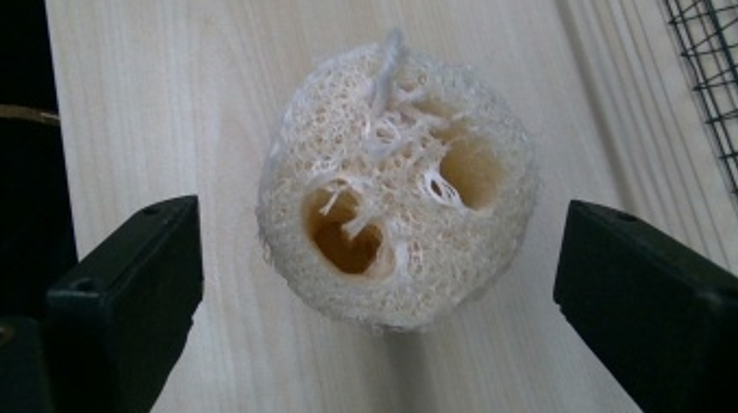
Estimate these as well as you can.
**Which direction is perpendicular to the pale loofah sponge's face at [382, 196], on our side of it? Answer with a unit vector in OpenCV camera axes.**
x=0.08, y=0.08, z=-0.99

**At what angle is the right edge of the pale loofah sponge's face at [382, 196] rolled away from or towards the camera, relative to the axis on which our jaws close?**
0°

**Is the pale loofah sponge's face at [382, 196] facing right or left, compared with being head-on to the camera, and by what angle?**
right by 6°

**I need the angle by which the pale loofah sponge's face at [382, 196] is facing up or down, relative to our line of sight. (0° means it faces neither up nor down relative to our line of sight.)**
down by 3°

